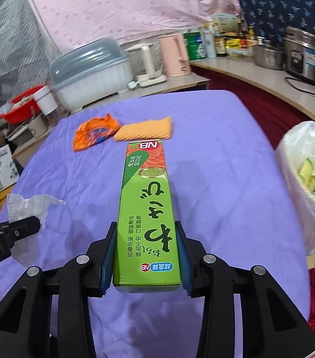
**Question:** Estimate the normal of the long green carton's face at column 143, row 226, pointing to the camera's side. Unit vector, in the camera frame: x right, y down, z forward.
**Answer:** (-0.04, -0.73, -0.68)

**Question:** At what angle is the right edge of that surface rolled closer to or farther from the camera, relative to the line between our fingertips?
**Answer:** 5° closer.

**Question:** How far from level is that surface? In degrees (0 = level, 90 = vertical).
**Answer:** 10°.

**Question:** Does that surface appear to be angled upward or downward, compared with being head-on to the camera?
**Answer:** Up.

